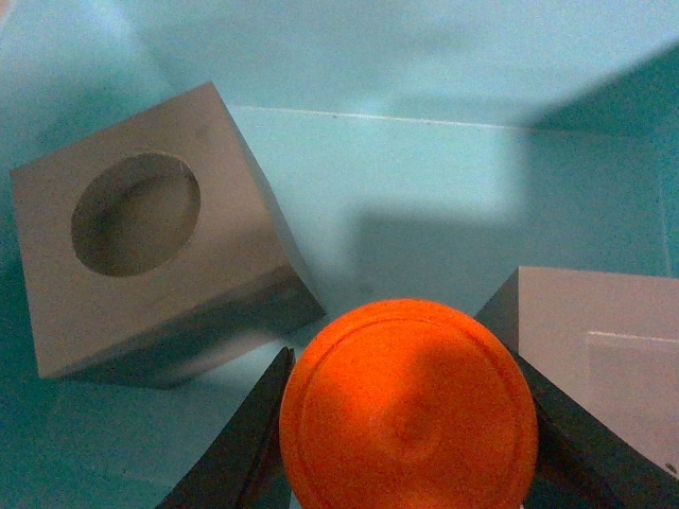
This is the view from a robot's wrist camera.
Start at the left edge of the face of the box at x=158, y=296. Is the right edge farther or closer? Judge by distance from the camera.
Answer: closer
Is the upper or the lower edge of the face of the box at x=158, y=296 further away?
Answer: upper
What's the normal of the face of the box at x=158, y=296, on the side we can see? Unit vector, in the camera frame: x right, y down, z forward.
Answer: (-0.08, -0.38, -0.92)
